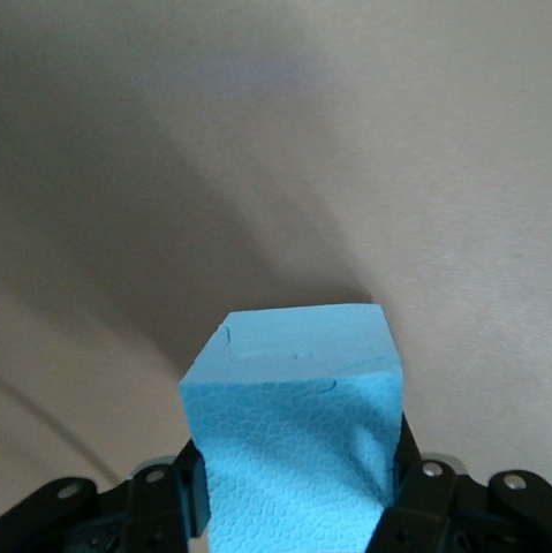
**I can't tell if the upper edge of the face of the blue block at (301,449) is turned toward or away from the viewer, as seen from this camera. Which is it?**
toward

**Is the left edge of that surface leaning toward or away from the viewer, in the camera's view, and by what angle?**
away by 2 deg

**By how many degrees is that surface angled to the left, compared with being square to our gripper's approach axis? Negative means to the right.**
-2

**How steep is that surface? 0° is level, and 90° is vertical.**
3 deg

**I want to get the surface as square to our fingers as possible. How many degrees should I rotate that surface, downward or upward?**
turn it up by 8 deg

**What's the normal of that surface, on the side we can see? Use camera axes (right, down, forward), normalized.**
x=-0.09, y=0.24, z=-0.97

